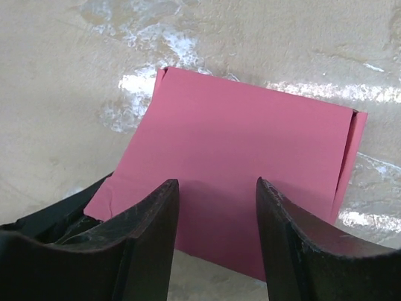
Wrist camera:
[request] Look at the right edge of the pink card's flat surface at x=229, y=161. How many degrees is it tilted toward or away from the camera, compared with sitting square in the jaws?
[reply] Toward by 8 degrees
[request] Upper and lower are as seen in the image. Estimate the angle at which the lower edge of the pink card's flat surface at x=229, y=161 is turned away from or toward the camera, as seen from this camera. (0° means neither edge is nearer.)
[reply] Toward by 19 degrees
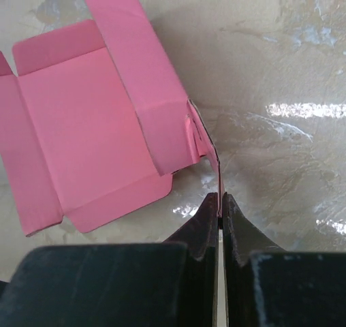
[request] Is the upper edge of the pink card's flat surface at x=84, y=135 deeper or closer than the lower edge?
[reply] Deeper
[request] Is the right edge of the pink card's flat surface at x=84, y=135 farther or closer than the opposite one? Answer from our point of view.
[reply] Closer
